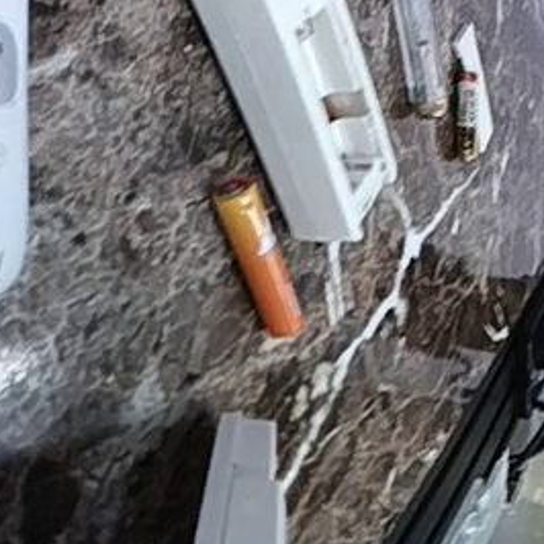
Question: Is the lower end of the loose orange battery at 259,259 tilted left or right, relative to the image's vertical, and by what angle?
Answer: 21 deg right.

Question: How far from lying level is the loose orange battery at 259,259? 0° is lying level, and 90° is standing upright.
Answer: 0 deg.

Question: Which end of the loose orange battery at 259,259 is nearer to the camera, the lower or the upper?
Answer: Upper.

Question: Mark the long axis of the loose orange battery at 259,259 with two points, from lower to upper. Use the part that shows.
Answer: 290,339 and 228,178

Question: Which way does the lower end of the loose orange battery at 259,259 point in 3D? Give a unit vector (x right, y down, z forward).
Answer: x=0.29, y=0.81, z=0.51

